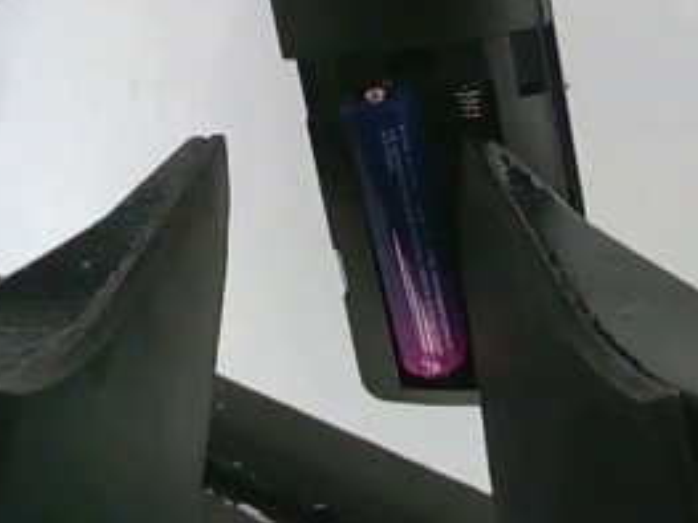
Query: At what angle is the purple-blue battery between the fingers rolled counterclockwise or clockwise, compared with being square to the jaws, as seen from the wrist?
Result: Counterclockwise by 16 deg.
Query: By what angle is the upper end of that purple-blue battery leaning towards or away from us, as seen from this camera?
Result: Towards us by 20 deg.
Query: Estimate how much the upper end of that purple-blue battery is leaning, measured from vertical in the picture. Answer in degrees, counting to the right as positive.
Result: -12
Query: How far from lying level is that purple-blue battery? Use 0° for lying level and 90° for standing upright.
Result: 18 deg.
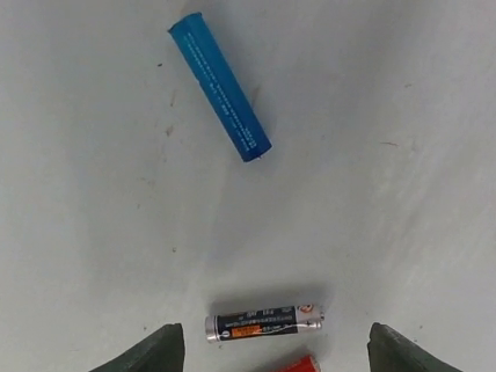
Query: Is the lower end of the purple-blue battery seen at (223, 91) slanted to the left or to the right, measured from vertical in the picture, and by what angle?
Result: To the right by 31 deg.
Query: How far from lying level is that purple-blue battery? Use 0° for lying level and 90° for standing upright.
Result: 1 deg.
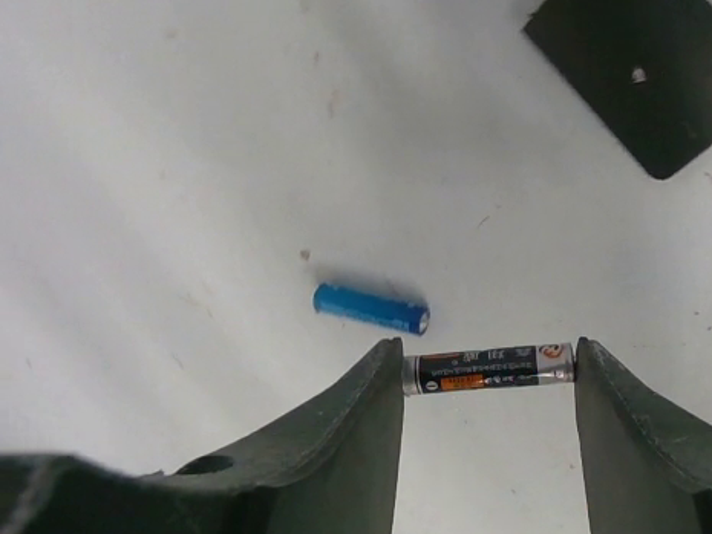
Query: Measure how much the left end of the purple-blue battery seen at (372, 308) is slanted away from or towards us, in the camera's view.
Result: Away from us by 29 deg.
